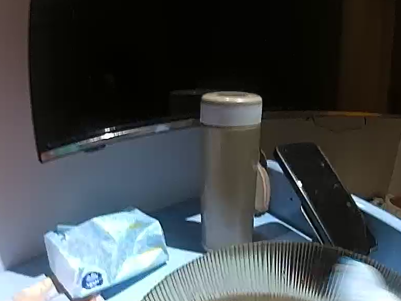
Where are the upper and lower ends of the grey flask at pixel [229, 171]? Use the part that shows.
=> [233, 91] and [227, 251]
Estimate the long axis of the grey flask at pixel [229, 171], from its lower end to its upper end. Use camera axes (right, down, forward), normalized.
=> [-0.02, -0.95, -0.30]
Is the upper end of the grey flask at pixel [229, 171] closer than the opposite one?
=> yes
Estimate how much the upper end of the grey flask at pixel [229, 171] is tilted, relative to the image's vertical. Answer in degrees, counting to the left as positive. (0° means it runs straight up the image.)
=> -2
